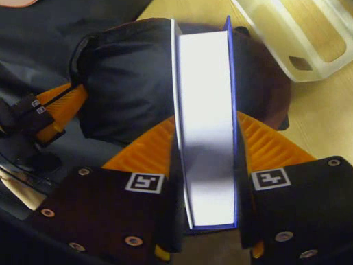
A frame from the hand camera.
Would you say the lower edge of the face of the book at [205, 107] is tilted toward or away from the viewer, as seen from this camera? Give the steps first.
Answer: Normal (right, down, forward): [-0.18, 0.30, -0.94]
Result: Away.
